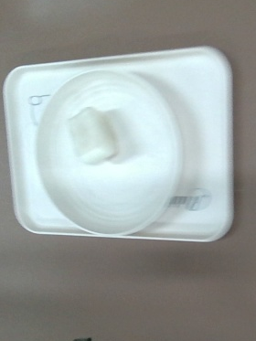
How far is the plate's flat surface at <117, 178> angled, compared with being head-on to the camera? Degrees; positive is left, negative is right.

31

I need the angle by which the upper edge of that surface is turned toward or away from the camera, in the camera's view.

4 deg toward the camera

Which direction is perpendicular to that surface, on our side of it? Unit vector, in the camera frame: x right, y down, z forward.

(-0.49, 0.04, -0.87)

